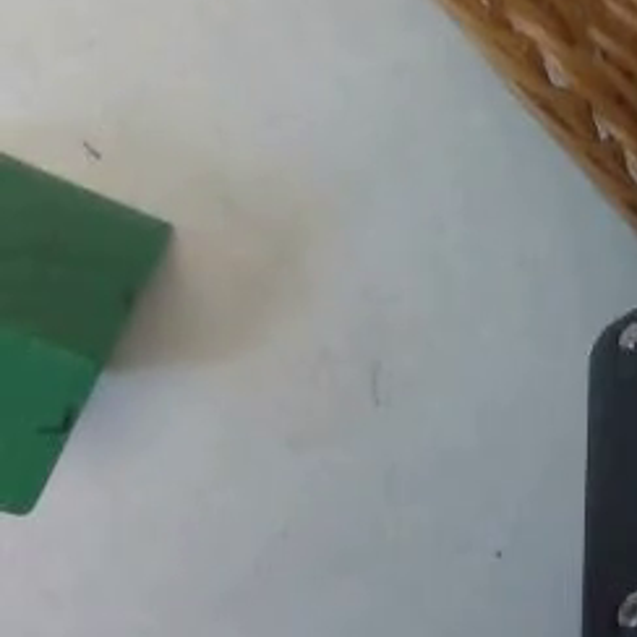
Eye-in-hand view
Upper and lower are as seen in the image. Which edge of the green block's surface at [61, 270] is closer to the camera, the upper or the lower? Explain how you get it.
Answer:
Normal (right, down, forward): x=0.38, y=-0.68, z=-0.63
Result: lower
